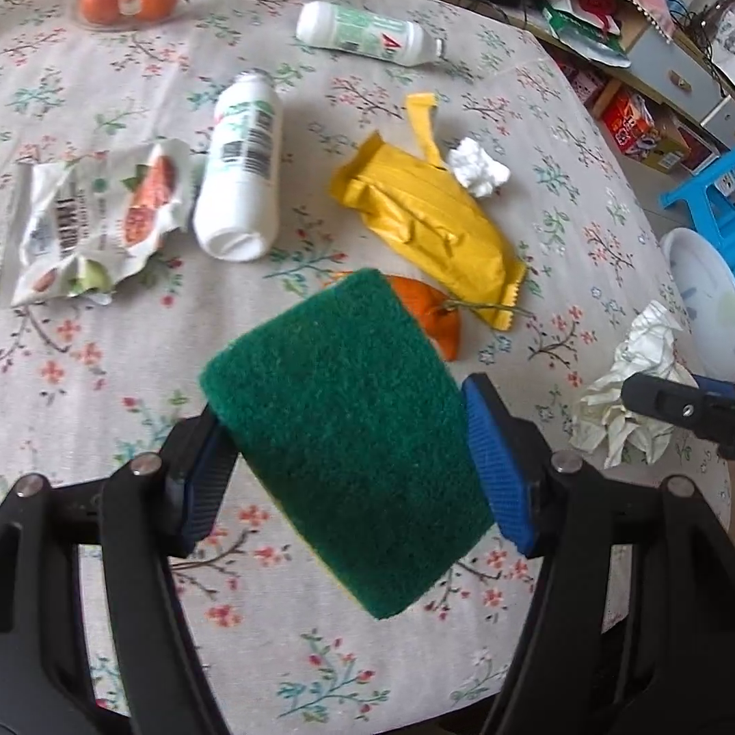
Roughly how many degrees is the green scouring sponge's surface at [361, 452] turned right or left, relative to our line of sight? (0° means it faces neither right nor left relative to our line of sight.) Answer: Right by 18°.
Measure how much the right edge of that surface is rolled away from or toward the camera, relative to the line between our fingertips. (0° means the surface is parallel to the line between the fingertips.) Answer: Away from the camera by 16°.
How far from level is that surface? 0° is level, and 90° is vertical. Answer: 7°.
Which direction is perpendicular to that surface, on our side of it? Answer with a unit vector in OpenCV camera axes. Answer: [0.32, -0.14, -0.94]
